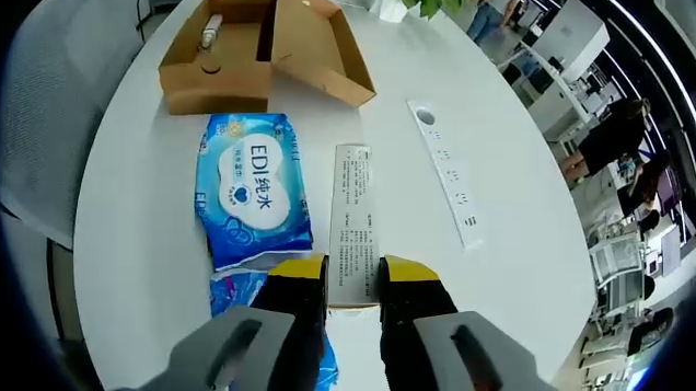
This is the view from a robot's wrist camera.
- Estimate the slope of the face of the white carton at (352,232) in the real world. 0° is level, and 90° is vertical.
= 19°.
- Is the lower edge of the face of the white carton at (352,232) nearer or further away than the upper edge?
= Nearer.
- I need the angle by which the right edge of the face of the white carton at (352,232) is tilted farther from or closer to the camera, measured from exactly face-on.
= 3° farther.
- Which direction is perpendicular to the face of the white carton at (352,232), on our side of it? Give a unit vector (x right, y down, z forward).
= x=0.03, y=-0.57, z=-0.82
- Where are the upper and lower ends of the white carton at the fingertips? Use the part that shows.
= (351,145) and (355,307)
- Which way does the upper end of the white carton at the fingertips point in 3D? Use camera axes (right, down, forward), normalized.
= x=0.00, y=-0.82, z=0.57
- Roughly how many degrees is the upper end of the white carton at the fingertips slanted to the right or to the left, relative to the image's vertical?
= 1° left.
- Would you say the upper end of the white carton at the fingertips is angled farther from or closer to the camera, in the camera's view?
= Farther.
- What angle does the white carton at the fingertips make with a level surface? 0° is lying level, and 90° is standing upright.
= 11°.
